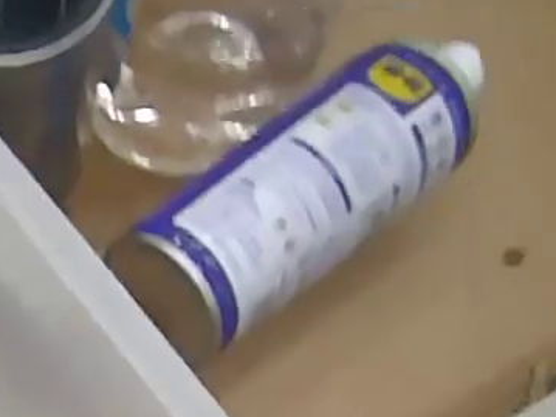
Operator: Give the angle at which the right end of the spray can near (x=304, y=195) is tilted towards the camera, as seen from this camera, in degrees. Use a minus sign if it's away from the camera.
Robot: -37
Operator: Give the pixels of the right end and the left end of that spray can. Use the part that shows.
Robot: (x=475, y=48) and (x=154, y=321)
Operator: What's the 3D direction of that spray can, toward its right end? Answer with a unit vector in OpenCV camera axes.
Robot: (0.62, -0.54, 0.57)
